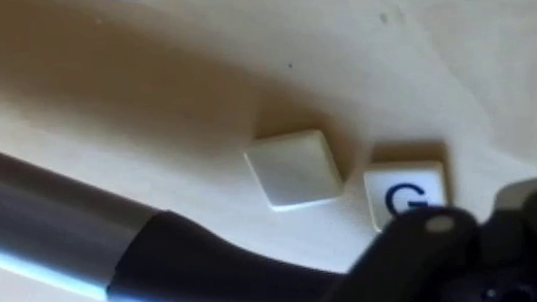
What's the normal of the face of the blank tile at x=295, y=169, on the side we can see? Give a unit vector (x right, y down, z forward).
x=-0.32, y=0.54, z=-0.78

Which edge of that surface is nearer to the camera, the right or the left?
The right edge

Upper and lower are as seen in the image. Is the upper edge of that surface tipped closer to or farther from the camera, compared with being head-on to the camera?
Closer to the camera

